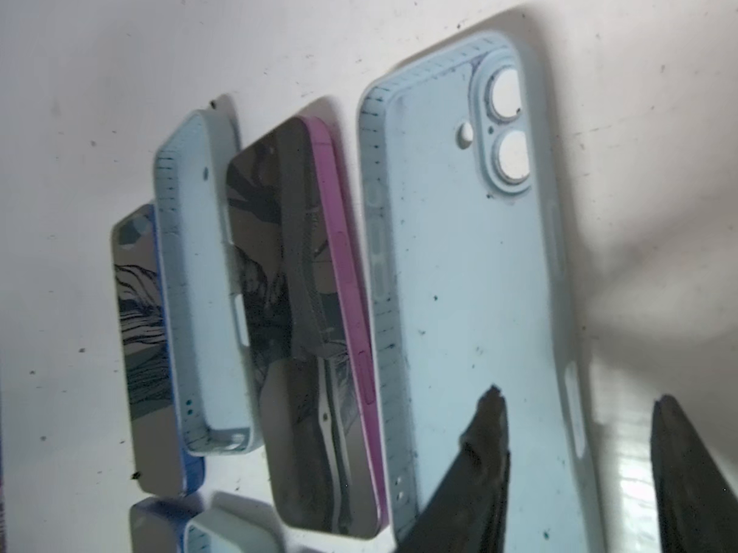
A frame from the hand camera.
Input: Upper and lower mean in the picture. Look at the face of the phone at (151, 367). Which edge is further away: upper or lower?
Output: Lower.
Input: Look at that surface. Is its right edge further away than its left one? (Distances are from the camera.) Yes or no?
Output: No.
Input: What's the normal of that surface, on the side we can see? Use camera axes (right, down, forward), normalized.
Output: [-0.81, 0.15, -0.57]
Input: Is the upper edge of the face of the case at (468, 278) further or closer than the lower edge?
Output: Closer.
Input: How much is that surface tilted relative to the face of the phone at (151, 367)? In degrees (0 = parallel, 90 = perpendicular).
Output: 1°.
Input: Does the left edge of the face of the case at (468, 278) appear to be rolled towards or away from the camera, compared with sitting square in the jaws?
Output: Away.
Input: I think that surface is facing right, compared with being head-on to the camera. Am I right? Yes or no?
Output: No.
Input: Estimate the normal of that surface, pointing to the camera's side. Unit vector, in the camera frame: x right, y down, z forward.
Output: [-0.81, 0.15, -0.56]
